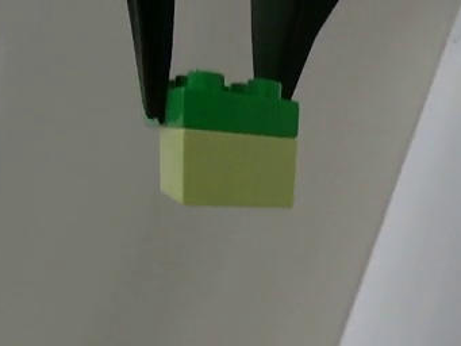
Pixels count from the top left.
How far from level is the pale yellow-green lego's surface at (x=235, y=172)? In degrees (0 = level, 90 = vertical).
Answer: 86 deg
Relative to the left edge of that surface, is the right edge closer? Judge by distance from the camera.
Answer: No
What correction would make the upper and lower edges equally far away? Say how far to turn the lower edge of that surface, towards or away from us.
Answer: Turn it 2 deg towards us
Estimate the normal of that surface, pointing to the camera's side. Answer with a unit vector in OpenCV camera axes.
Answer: (0.27, 0.04, -0.96)
